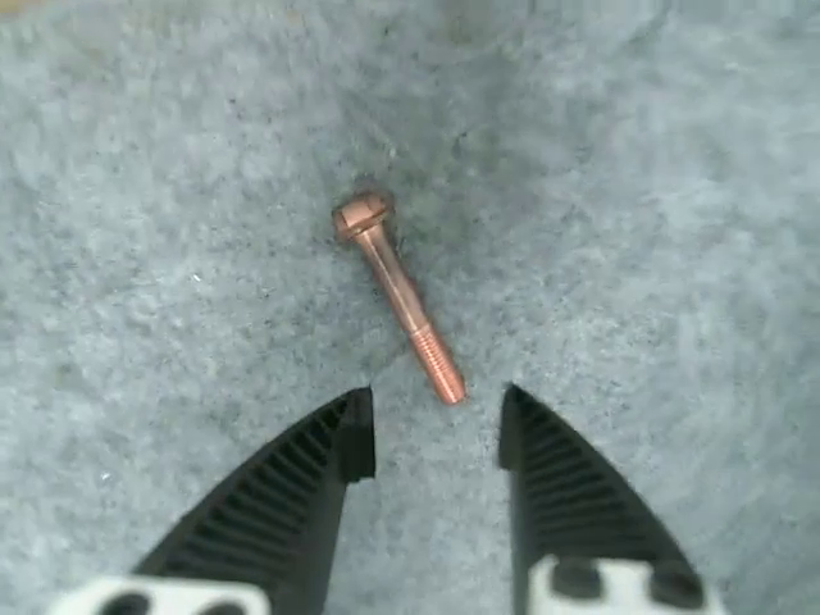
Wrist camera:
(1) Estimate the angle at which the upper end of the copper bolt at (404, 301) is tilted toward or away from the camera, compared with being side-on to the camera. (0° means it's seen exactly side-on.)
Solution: Toward by 14°.
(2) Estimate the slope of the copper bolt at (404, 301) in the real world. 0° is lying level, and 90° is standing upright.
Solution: 4°.
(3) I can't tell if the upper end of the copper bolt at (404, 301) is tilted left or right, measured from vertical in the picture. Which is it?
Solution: Left.
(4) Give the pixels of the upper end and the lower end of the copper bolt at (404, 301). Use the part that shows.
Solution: (350, 199) and (458, 402)
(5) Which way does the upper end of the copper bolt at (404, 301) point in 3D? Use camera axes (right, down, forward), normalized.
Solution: [-0.45, -0.86, -0.25]
